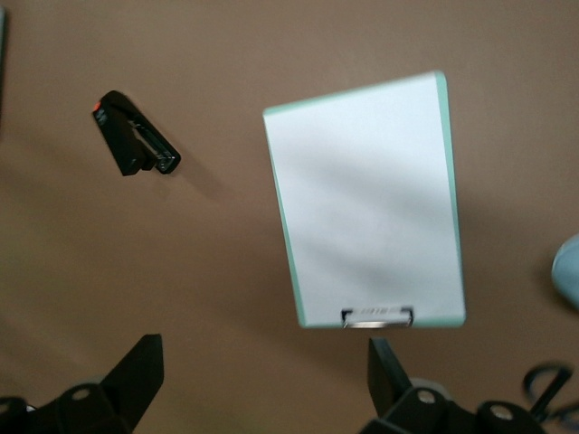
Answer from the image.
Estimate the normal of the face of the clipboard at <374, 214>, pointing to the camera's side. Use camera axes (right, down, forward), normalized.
[-0.28, 0.20, -0.94]

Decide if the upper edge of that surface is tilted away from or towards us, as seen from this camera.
towards

